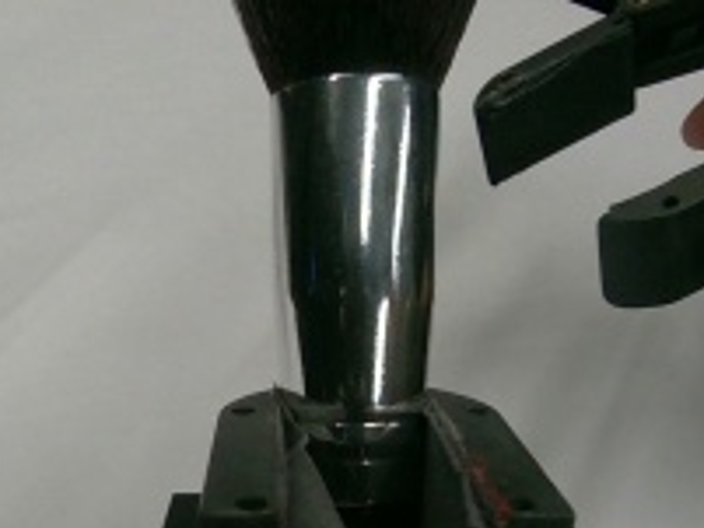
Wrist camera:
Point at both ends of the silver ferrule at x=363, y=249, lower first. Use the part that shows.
x=365, y=410 and x=359, y=73
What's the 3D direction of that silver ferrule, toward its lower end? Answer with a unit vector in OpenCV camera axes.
[0.03, 1.00, -0.08]
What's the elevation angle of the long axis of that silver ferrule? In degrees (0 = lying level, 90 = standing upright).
40°
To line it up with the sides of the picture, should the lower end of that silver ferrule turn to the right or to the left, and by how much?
turn it left by 1°
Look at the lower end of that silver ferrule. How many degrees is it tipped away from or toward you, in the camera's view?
toward by 6°
